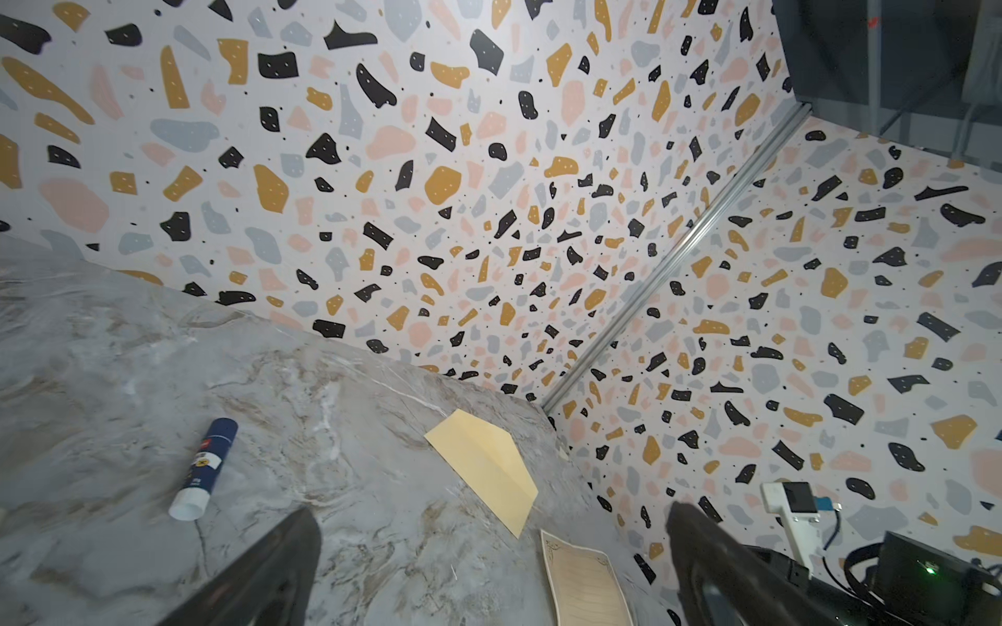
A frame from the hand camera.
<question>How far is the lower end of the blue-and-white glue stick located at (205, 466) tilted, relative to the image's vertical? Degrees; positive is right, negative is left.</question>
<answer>-23</answer>
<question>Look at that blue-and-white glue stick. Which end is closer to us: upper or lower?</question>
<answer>Lower.</answer>
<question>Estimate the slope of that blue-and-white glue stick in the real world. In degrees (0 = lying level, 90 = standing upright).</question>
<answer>1°.</answer>
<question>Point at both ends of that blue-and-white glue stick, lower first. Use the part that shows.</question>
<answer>(182, 520) and (226, 418)</answer>
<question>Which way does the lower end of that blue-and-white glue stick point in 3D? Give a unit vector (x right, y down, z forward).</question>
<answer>x=0.28, y=0.51, z=-0.81</answer>
